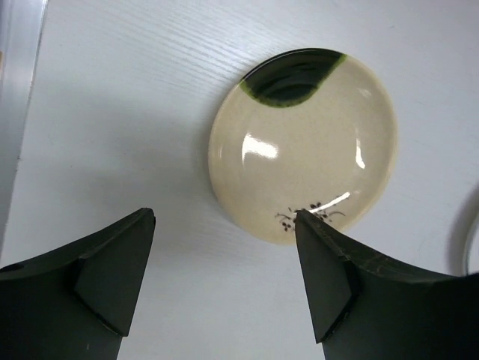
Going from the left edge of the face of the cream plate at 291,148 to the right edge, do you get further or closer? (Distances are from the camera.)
further
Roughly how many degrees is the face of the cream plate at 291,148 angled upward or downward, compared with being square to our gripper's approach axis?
37° up
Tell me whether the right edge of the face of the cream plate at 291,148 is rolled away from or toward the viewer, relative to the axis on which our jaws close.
away
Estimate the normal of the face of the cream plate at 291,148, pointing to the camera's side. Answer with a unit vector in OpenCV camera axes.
[0.15, 0.23, -0.96]
